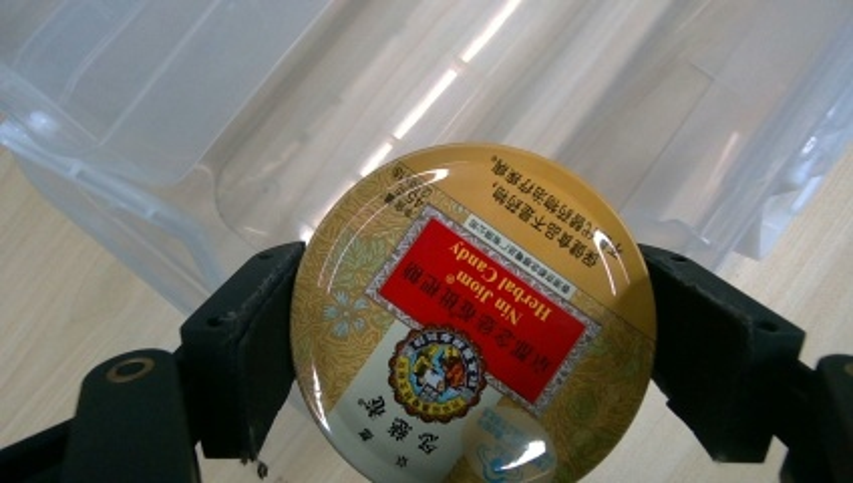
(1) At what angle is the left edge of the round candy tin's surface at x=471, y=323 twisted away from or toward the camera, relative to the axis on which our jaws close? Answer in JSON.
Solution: {"direction": "none", "degrees": 0}
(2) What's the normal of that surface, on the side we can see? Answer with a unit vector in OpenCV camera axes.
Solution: (0.00, -0.05, -1.00)
